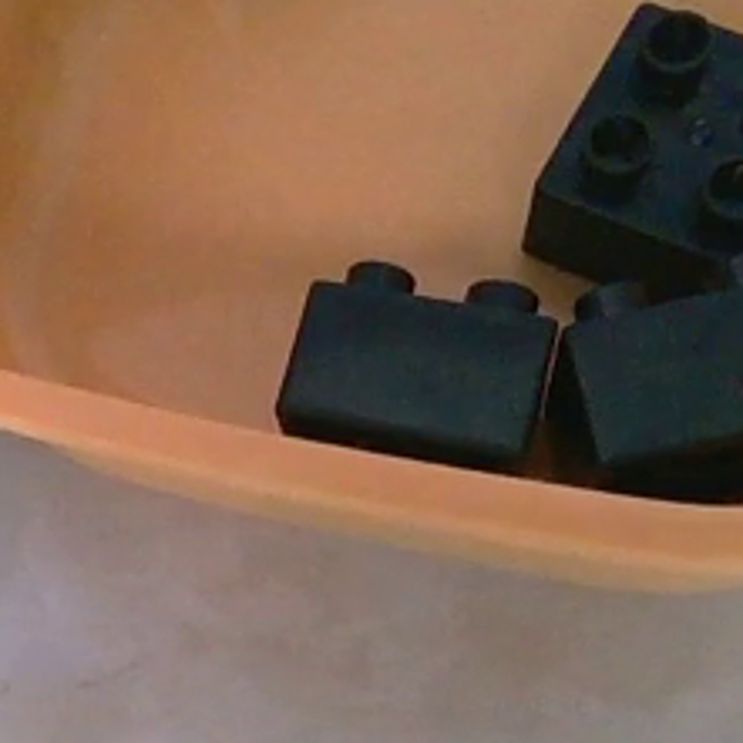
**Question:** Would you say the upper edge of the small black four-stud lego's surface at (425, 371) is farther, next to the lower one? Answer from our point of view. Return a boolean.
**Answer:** True

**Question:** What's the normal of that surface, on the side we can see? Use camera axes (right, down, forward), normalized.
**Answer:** x=-0.04, y=-0.40, z=-0.92

